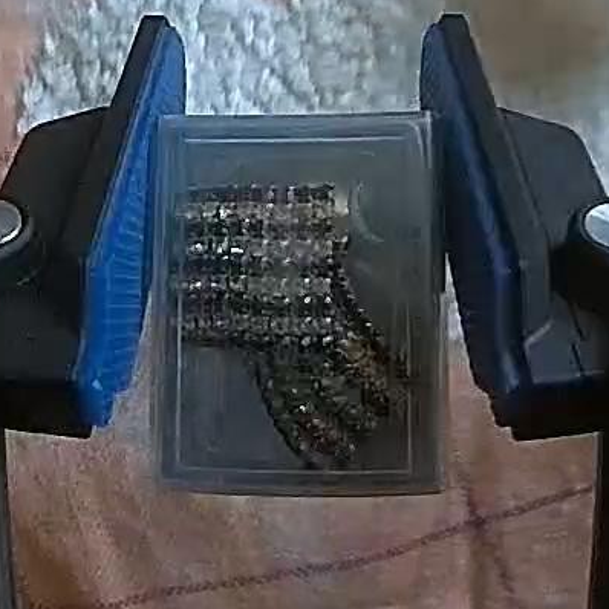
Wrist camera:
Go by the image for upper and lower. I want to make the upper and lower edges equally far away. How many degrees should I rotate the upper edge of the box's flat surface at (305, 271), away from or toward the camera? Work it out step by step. Normal (right, down, forward): [-0.07, 0.00, -1.00]
Result: Turn it toward the camera by 2 degrees.
